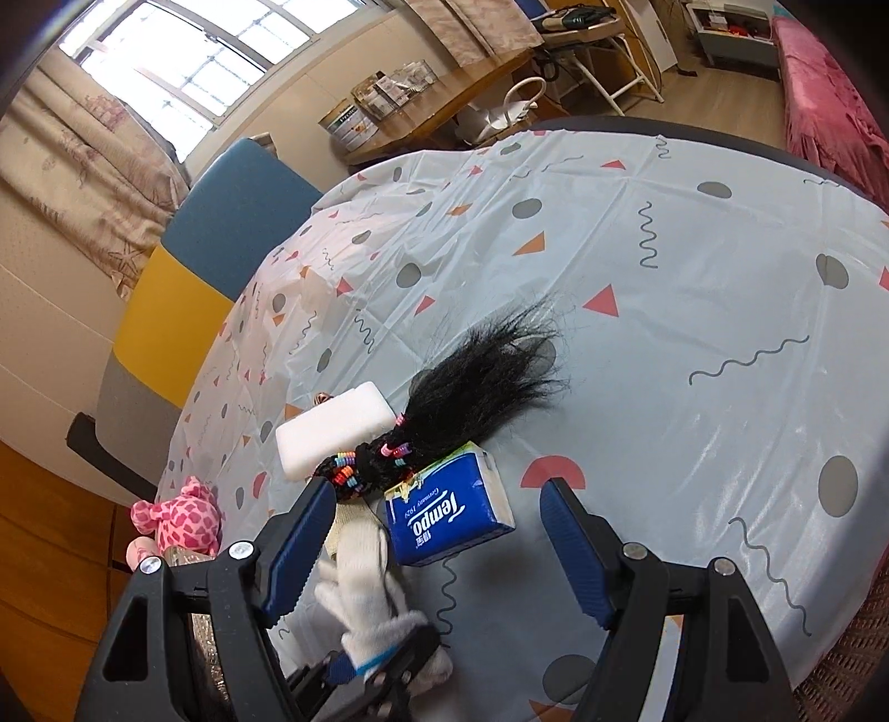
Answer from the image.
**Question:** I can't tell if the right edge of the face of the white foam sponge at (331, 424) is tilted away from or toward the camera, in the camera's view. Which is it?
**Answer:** toward

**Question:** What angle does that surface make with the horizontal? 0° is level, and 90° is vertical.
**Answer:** 29 degrees

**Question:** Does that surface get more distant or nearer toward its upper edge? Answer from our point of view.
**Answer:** more distant

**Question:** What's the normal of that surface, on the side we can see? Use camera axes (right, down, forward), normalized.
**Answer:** x=-0.18, y=-0.78, z=-0.60

